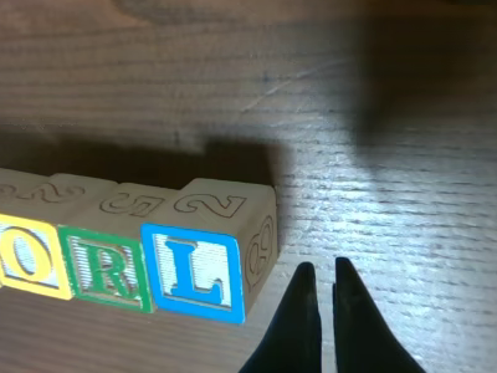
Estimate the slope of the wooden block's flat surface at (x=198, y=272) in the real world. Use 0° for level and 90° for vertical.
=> 2°.
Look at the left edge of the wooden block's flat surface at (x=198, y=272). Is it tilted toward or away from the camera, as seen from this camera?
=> Away.
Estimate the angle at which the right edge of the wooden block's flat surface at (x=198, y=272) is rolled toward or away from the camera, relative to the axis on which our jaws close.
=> Toward by 13°.
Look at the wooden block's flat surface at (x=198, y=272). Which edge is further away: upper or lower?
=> Lower.
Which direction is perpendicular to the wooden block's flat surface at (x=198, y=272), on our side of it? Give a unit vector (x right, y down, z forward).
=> x=-0.37, y=0.40, z=-0.84
